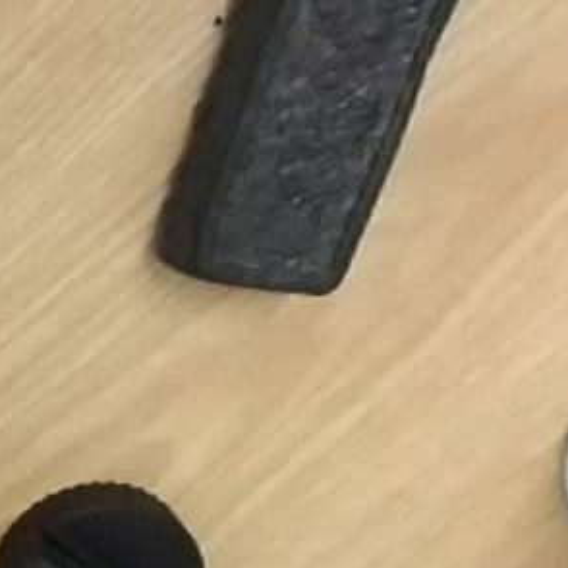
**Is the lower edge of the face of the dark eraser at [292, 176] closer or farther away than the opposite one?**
Farther away

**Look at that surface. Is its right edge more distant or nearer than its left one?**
More distant

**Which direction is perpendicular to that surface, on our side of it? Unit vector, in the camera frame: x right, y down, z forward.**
x=0.34, y=0.27, z=-0.90

